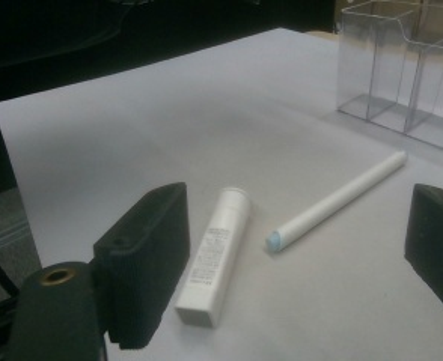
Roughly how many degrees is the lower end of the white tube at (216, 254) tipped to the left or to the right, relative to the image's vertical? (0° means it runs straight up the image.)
19 deg to the left

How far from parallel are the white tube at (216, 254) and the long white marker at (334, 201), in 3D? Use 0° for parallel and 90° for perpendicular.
41 deg

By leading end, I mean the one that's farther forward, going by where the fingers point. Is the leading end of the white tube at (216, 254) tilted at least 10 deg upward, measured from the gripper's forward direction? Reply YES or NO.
YES

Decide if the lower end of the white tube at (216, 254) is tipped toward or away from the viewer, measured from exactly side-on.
Toward the viewer

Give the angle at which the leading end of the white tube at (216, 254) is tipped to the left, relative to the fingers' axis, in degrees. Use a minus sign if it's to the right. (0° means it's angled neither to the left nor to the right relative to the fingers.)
-11

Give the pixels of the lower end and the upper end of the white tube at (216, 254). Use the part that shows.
(192, 325) and (238, 189)

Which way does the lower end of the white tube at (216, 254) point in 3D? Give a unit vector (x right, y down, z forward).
x=-0.27, y=0.66, z=-0.70

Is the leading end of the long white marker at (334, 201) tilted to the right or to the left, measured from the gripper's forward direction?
To the right

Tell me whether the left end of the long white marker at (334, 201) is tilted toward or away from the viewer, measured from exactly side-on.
Toward the viewer

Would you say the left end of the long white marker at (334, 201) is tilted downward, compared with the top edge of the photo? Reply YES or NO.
YES

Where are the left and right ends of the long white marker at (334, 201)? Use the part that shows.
(266, 246) and (405, 154)

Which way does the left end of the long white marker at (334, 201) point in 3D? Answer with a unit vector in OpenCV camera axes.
x=-0.83, y=0.42, z=-0.36

